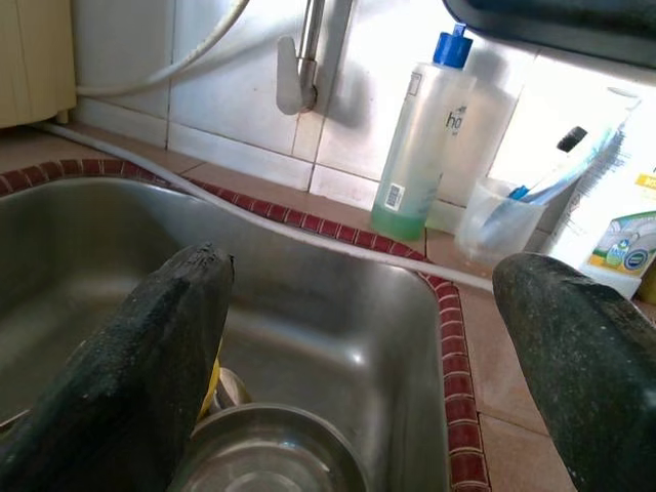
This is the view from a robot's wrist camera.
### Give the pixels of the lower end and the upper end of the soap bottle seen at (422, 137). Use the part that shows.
(389, 236) and (461, 23)

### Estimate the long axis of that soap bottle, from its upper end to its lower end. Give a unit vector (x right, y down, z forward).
(-0.25, 0.89, 0.37)

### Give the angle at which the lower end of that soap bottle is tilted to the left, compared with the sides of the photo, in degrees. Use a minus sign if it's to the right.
19

